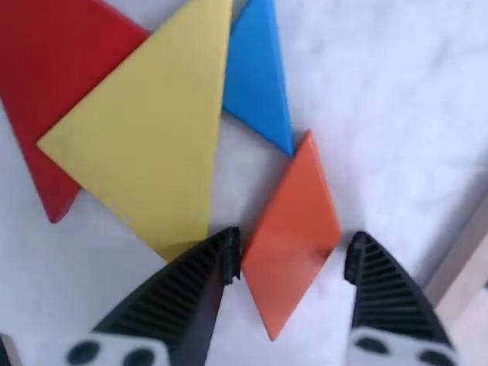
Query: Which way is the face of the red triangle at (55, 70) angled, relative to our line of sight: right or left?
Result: left
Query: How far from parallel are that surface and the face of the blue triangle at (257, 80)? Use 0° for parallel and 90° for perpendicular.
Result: 3°
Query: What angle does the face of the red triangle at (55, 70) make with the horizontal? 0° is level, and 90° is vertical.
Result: 2°
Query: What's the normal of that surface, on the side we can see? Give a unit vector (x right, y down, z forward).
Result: [-0.09, 0.33, -0.94]
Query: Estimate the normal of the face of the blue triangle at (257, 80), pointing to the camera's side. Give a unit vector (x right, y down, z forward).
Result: [-0.10, 0.38, -0.92]
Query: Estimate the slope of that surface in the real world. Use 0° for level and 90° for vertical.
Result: 2°
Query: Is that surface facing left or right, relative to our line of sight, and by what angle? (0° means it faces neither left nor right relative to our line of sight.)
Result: 4° left
